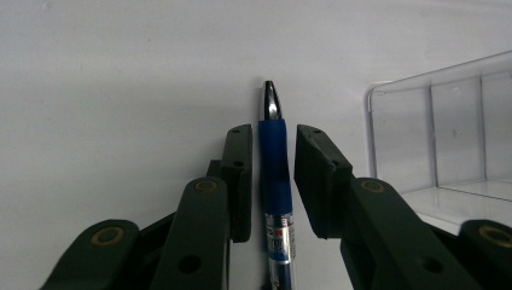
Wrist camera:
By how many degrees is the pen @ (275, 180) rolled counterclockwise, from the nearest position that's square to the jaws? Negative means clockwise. 6
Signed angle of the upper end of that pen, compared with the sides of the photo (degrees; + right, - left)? -5
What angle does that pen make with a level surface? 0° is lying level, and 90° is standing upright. 1°
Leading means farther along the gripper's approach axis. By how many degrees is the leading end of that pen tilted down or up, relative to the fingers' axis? up by 73°
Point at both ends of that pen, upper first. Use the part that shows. (266, 81) and (285, 289)
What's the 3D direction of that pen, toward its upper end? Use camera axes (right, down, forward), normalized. (-0.09, -1.00, -0.03)
